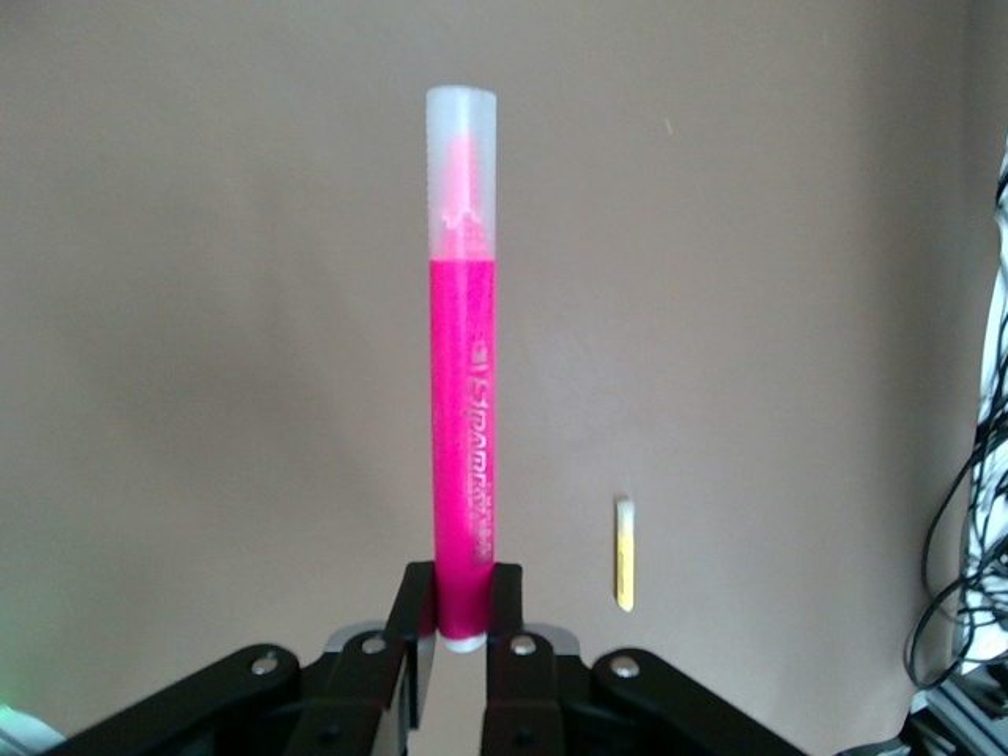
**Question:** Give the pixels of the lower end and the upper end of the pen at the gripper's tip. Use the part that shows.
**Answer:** (464,651) and (462,87)

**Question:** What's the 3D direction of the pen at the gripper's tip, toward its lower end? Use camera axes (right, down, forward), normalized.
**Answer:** [-0.01, 0.98, 0.19]

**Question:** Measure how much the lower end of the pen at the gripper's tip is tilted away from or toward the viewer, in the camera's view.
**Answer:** 13° away

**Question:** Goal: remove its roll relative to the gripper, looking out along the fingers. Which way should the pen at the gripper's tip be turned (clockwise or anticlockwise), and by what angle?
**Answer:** turn it 1° anticlockwise

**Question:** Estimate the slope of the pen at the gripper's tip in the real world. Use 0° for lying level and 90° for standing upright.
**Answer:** 14°

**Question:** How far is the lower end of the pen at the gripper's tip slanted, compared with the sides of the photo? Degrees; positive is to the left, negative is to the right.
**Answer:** 0

